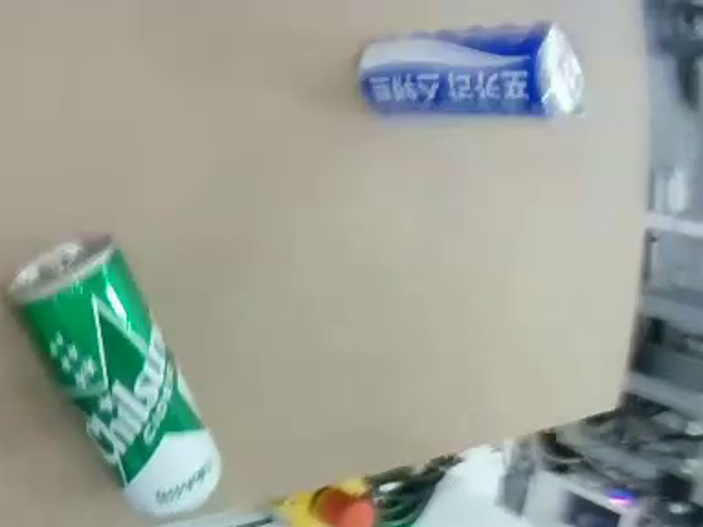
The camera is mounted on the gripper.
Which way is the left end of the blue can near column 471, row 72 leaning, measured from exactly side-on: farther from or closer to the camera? Farther.
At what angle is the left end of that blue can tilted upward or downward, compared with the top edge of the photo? Down by 1 deg.
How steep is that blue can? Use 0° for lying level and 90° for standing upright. 88 deg.
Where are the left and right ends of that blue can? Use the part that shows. column 359, row 78 and column 582, row 74
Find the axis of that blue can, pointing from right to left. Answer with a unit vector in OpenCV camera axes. (-0.71, -0.13, 0.70)
